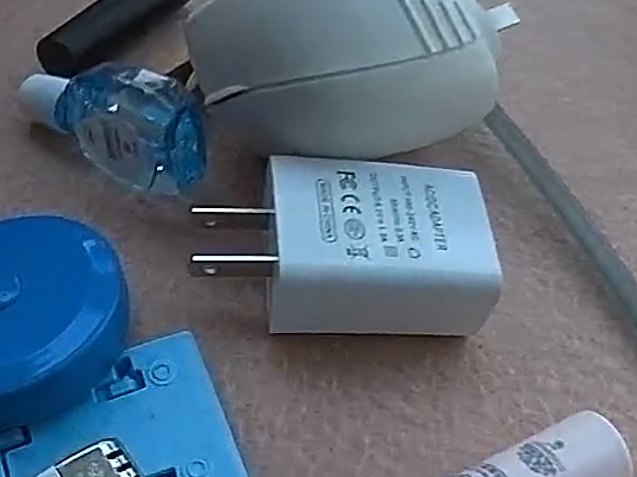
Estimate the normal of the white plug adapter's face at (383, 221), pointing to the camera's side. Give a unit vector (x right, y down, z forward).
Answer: (0.16, -0.59, -0.79)
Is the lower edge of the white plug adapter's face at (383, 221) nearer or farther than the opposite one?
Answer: Nearer
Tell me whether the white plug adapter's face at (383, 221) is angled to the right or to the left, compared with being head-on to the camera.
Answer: Right
